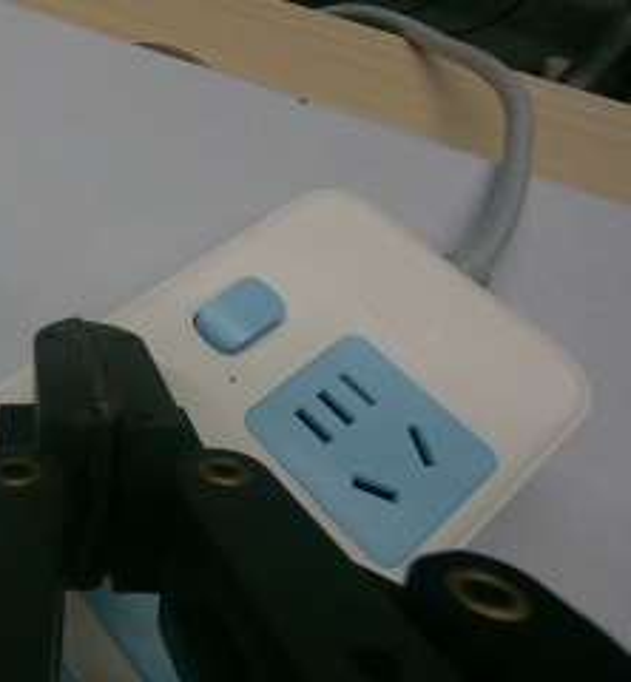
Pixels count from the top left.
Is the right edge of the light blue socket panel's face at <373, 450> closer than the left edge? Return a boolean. false
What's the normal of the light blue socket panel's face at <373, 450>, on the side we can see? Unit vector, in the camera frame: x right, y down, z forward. [0.40, -0.51, -0.76]
